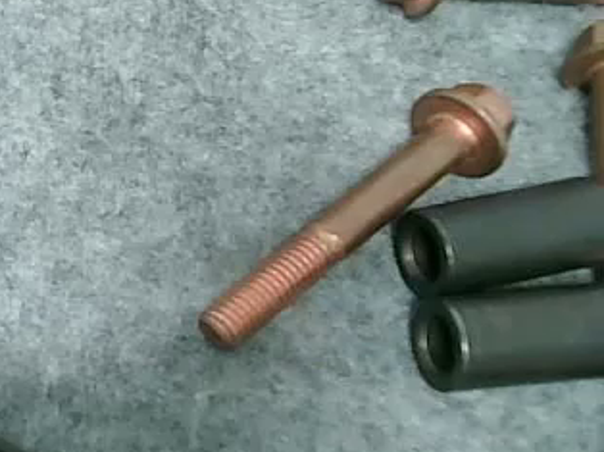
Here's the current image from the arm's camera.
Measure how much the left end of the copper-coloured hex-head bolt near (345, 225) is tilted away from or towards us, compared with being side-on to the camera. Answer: 30° towards
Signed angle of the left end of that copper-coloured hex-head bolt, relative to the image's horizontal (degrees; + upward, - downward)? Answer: -40
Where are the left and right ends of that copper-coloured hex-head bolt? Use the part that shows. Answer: (207, 338) and (502, 94)
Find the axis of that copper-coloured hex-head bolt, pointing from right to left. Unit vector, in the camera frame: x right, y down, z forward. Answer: (-0.67, 0.59, -0.45)
